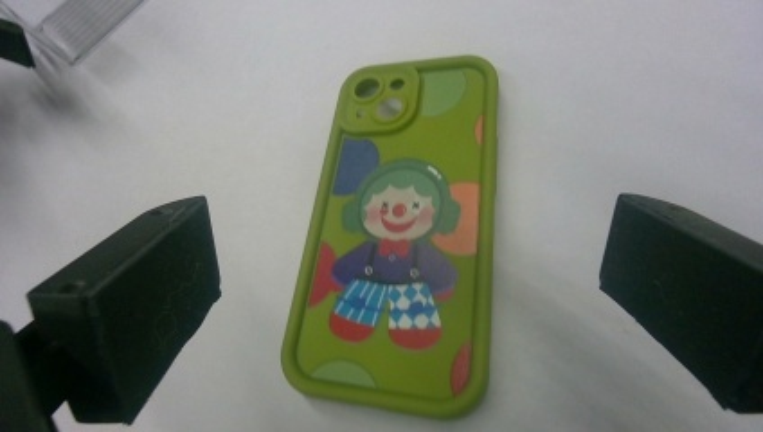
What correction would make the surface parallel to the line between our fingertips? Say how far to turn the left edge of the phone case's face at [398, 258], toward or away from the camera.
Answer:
turn it toward the camera by 17 degrees
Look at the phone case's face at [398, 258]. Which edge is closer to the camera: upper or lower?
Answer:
the lower edge
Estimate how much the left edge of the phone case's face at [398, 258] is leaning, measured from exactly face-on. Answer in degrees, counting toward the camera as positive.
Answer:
-15
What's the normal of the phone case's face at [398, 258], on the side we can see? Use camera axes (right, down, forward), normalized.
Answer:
x=-0.28, y=-0.41, z=-0.87
